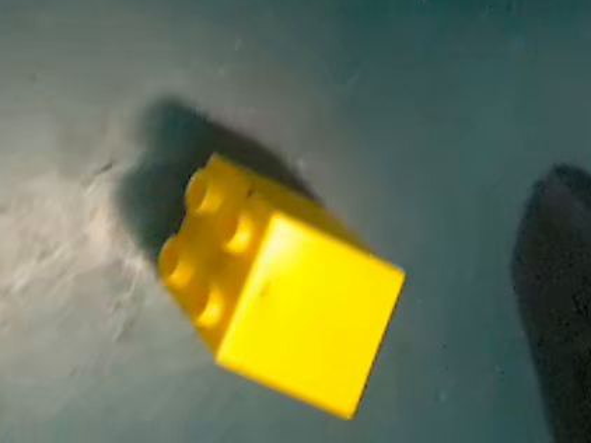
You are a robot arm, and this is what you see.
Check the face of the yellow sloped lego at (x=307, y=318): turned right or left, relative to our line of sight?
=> Right
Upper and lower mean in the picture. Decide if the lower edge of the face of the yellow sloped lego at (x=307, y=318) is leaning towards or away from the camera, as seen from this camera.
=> Away
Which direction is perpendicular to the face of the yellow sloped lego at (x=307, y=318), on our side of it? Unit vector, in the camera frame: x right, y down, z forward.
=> x=0.49, y=0.40, z=-0.77
